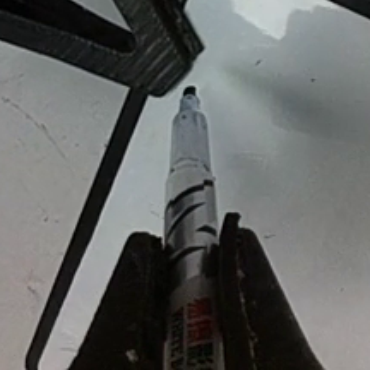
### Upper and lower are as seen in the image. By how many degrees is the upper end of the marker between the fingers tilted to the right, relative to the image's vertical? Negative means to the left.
-1

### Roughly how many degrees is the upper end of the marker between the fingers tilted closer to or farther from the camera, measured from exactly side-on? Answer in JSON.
{"direction": "farther", "degrees": 50}

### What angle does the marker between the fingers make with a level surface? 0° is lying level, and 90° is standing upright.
30 degrees

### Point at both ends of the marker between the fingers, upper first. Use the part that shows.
(189, 88) and (193, 369)

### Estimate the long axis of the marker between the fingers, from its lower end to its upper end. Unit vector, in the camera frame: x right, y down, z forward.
(0.00, -0.63, 0.77)

